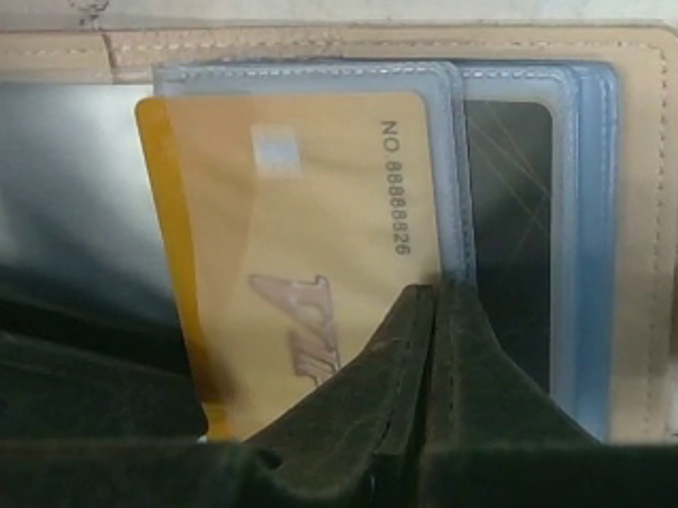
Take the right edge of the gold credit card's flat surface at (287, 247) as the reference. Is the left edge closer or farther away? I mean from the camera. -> Farther away.
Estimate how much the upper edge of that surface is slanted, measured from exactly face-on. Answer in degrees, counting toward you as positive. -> 26
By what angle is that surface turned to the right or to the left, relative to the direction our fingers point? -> To the left by 13 deg.
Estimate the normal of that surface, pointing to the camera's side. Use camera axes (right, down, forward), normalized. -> [-0.34, 0.42, -0.84]
